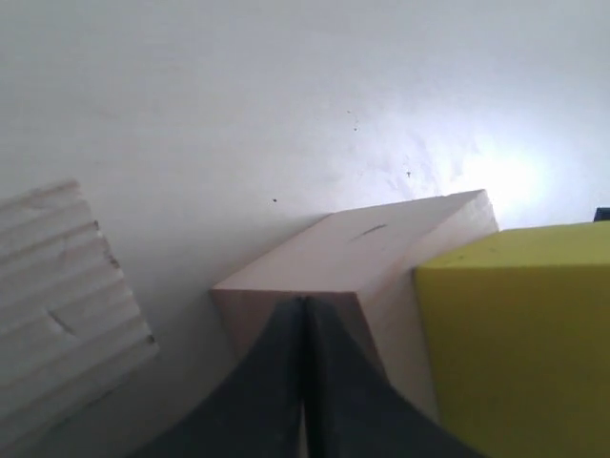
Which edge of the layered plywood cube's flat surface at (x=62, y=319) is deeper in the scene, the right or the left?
The right edge.

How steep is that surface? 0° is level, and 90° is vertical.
0 degrees.

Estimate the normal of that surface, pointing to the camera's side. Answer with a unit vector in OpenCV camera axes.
[0.66, -0.09, -0.75]

